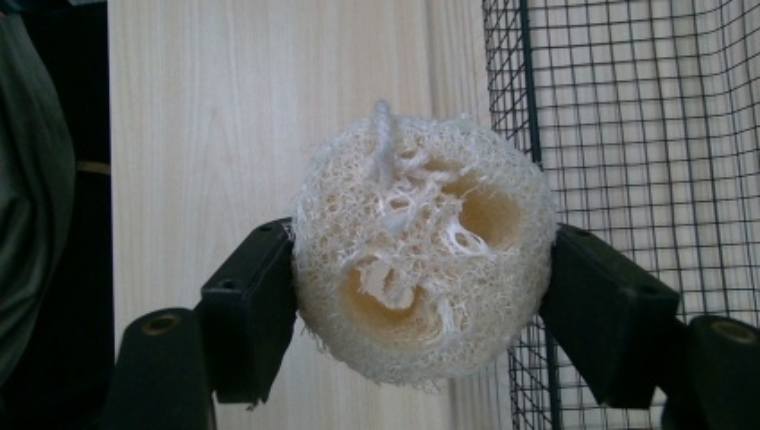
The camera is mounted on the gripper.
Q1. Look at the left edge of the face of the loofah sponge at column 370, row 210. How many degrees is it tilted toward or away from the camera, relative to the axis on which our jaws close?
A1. Toward by 2 degrees.

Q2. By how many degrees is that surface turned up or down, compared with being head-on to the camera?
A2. Down by 7 degrees.

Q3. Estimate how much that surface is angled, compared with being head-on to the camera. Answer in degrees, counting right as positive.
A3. 0

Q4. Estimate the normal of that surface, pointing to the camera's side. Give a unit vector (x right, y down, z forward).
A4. [0.03, 0.14, -0.99]

